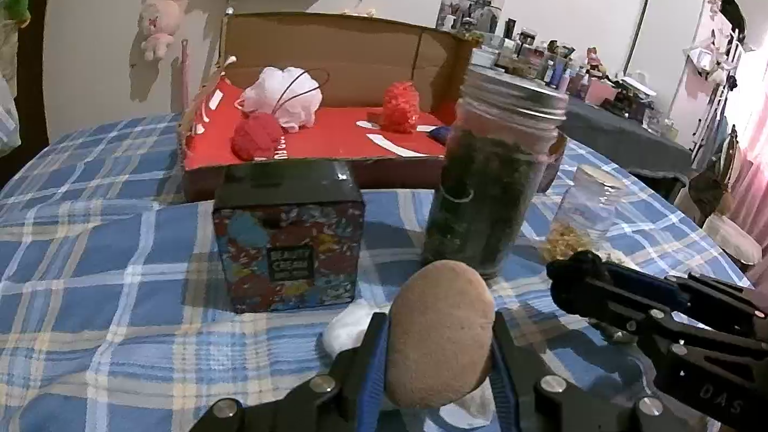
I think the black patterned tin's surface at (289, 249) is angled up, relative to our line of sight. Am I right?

No

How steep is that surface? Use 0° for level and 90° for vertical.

90°

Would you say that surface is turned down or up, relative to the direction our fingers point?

Down

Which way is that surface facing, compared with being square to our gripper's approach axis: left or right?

Right

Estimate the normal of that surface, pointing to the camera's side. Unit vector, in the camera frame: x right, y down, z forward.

(0.27, 0.56, -0.78)

